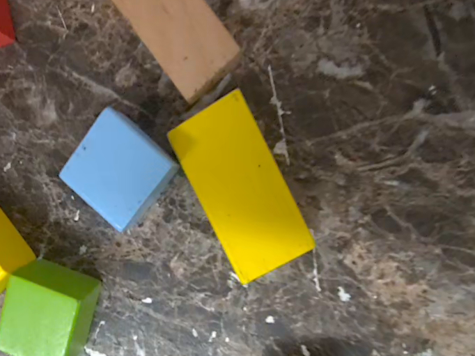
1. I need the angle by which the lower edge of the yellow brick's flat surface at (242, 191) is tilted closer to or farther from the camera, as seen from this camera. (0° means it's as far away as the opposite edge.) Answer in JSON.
{"direction": "farther", "degrees": 4}
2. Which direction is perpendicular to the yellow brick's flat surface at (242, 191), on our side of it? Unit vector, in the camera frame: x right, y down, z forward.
x=0.00, y=0.04, z=-1.00
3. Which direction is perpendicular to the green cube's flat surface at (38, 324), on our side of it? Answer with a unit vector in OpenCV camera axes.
x=0.01, y=0.04, z=-1.00
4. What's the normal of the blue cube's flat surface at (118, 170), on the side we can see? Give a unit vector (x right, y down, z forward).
x=-0.01, y=0.03, z=-1.00
